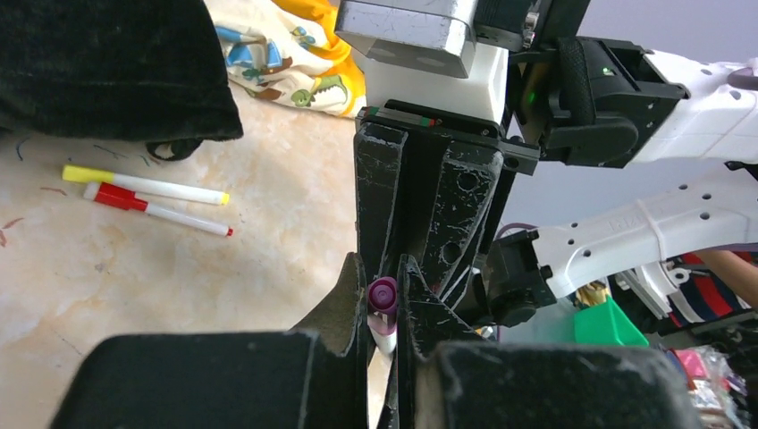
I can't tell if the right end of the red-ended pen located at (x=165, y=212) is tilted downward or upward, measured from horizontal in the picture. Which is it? down
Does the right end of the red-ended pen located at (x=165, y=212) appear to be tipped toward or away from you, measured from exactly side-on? away
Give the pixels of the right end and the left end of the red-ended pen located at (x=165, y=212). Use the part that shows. (x=232, y=233) and (x=86, y=188)
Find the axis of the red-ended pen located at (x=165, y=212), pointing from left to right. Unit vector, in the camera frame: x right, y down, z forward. [0.72, 0.32, 0.62]
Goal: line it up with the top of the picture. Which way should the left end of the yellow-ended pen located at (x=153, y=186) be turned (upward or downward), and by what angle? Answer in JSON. {"turn": "down", "degrees": 11}
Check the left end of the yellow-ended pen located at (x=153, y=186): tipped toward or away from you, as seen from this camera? toward
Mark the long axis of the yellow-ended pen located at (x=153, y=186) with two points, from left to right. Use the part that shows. (x=63, y=169) and (x=228, y=200)
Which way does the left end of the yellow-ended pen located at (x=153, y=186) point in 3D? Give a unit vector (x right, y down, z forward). [-0.70, -0.16, -0.69]
